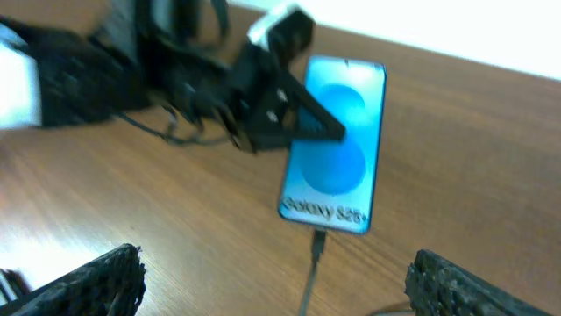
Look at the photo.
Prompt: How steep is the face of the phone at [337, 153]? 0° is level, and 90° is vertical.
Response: 18°

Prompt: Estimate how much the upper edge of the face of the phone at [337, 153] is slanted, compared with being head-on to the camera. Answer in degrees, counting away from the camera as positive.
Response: 18

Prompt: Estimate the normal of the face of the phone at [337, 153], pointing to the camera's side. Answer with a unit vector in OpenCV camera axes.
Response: x=-0.03, y=-0.30, z=-0.95

